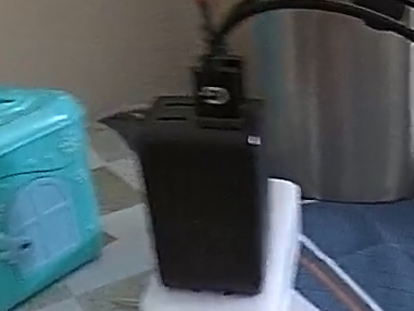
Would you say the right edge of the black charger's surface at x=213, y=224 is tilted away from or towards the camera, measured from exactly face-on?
towards
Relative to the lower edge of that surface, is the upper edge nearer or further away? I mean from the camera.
nearer
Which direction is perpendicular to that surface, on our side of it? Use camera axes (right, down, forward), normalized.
x=-0.13, y=0.44, z=-0.89
